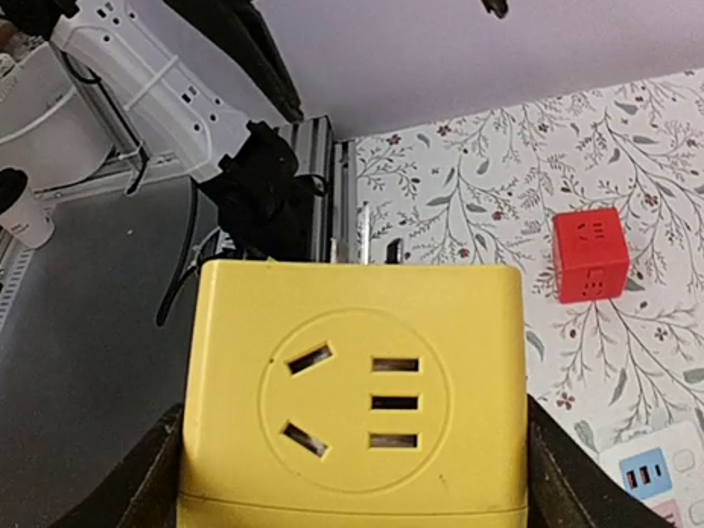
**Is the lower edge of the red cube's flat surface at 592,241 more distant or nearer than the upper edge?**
Nearer

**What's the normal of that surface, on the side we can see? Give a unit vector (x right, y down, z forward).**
[-0.27, -0.57, -0.78]

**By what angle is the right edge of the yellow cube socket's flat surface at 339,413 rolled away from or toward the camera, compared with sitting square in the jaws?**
Toward by 2°

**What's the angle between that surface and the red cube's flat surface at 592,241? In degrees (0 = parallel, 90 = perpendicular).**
25°

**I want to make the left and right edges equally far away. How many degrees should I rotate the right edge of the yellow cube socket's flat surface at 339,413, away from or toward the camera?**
Turn it away from the camera by 3°

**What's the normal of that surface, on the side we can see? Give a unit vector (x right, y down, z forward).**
[-0.03, -0.25, -0.97]

